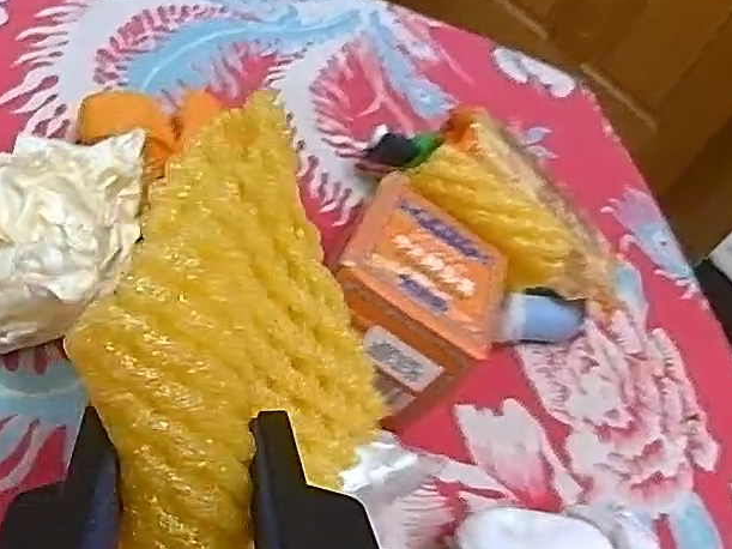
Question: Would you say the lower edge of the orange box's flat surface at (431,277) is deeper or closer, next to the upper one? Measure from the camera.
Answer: Closer

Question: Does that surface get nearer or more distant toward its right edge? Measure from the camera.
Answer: More distant

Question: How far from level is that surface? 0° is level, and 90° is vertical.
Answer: 0°

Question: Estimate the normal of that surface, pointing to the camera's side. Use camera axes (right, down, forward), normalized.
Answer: x=0.48, y=-0.58, z=-0.66

